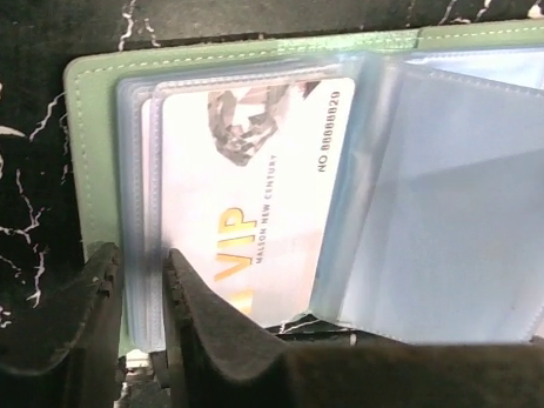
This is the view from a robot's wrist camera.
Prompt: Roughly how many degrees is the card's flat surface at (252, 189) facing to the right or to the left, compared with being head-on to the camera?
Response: 26° to the right

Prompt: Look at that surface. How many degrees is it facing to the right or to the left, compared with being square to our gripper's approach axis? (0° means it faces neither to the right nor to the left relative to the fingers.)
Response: 13° to the right

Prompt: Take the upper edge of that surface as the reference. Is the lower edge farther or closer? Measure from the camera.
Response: Farther

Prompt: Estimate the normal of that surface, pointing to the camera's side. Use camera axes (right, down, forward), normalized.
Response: x=0.40, y=0.51, z=-0.76

